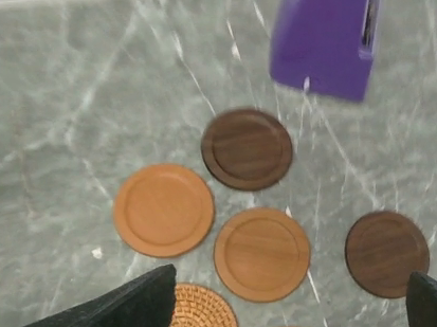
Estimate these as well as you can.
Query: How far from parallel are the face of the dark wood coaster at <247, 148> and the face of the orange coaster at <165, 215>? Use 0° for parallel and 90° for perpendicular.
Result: 1°
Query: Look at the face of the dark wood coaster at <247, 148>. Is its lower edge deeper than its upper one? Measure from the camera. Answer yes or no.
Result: no
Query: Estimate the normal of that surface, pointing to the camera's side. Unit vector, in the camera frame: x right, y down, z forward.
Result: x=0.00, y=-0.40, z=-0.92
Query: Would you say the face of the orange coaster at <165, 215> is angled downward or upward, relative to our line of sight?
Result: upward
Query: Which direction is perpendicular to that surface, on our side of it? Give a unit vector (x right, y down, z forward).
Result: x=-0.01, y=-0.38, z=-0.92
